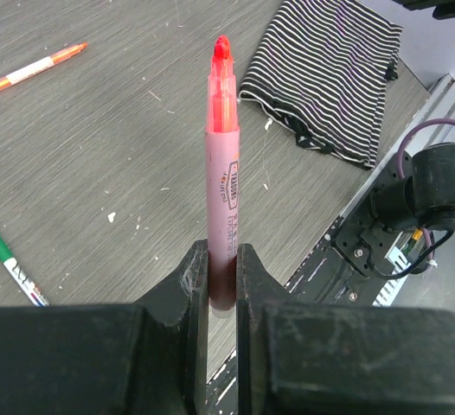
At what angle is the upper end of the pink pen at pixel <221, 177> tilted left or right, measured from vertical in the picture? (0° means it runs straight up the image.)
0°
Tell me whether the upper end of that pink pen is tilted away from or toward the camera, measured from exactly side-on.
Toward
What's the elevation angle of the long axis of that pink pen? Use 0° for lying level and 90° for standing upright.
40°
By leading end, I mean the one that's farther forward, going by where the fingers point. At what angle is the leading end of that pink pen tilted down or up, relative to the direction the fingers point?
Up by 68°
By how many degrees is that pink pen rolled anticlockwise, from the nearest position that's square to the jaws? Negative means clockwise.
1
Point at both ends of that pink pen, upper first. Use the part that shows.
<222, 35> and <221, 310>
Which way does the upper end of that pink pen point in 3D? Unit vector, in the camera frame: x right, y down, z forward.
(0.01, -0.88, -0.48)
